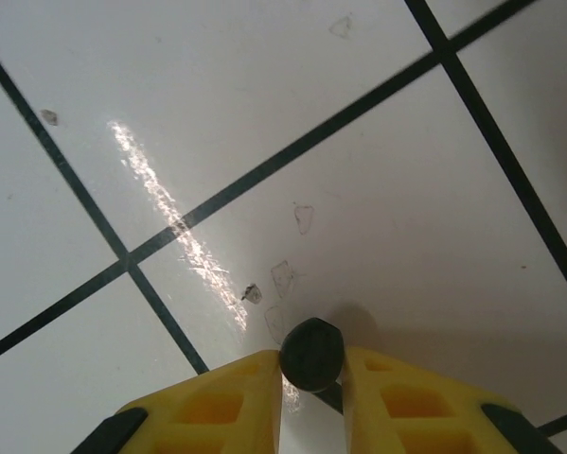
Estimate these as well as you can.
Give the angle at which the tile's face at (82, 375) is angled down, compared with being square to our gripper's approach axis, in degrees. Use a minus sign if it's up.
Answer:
-17
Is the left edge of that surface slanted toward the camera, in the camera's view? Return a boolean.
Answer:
False
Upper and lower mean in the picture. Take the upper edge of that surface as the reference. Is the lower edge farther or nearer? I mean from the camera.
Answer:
Farther.
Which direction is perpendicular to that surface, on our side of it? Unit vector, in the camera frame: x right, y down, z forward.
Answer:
x=-0.17, y=0.16, z=-0.97
